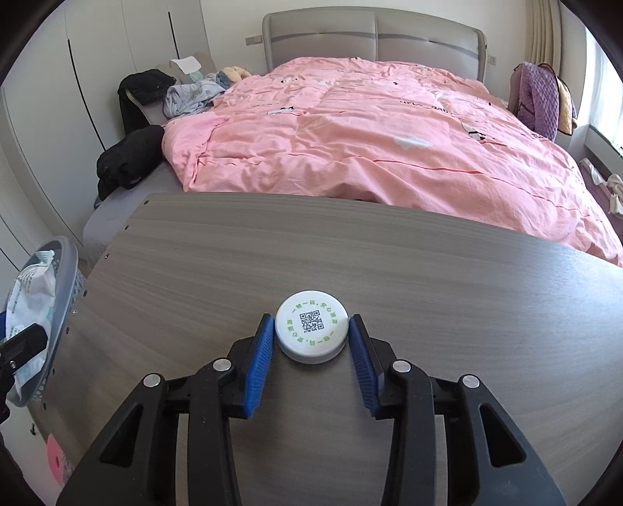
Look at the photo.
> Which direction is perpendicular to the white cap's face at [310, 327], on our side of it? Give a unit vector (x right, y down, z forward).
[-0.01, -0.63, -0.78]
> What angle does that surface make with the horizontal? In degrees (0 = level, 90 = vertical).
4°
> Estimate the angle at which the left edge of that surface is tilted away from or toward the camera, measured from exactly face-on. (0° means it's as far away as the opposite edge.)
1° away
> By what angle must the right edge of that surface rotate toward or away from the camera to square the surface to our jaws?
turn it 1° away from the camera
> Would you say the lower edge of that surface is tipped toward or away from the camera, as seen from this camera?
toward
